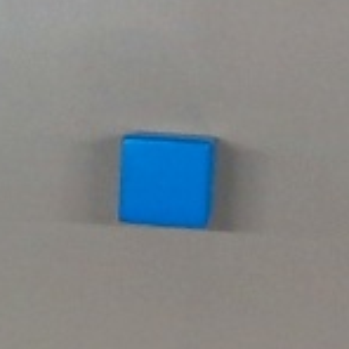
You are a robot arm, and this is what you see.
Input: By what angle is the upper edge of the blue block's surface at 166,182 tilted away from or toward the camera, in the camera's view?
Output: toward by 7 deg
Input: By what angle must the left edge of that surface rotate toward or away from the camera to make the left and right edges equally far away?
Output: turn it toward the camera by 6 deg
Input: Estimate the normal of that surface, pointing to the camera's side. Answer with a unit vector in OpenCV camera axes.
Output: [-0.10, 0.11, -0.99]
